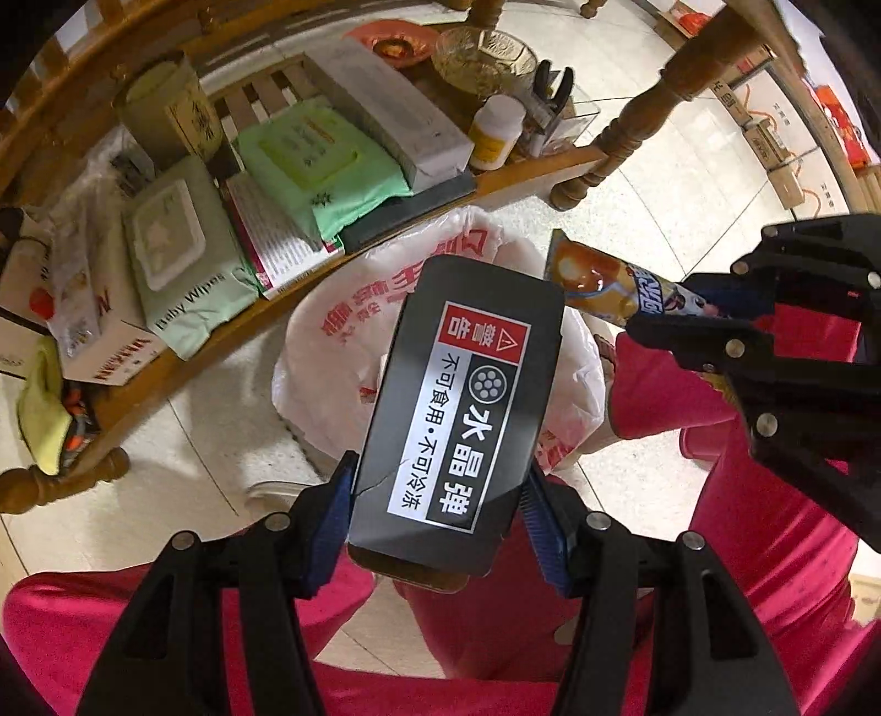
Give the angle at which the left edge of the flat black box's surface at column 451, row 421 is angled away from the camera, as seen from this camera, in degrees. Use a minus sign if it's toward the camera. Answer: -2
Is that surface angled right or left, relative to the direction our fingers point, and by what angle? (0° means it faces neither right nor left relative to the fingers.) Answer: left by 1°
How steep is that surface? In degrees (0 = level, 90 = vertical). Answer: 12°
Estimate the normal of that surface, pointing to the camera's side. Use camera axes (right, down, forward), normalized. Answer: [0.00, -0.13, -0.99]
